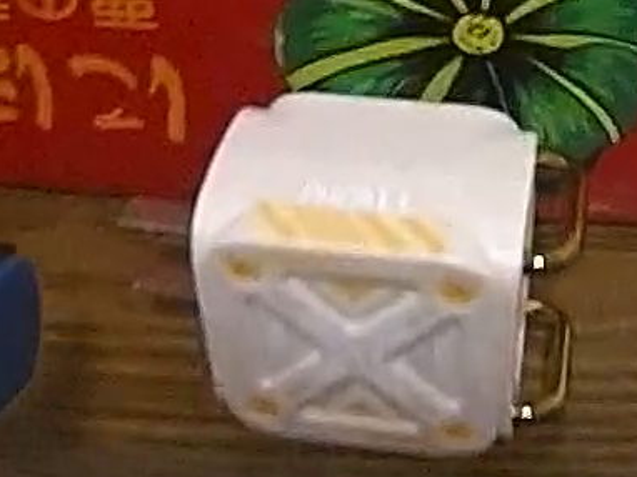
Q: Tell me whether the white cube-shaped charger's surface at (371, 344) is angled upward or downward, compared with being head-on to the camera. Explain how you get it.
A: Normal (right, down, forward): x=-0.22, y=0.64, z=-0.73
Result: down
